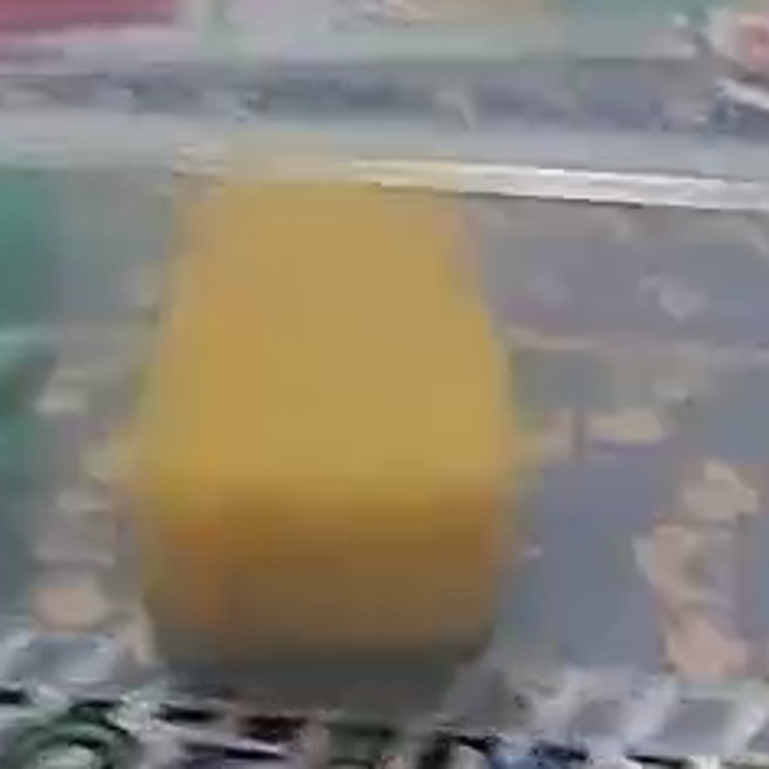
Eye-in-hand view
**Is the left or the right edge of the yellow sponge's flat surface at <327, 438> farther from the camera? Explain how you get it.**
Normal (right, down, forward): x=-0.17, y=0.65, z=-0.74
Result: left

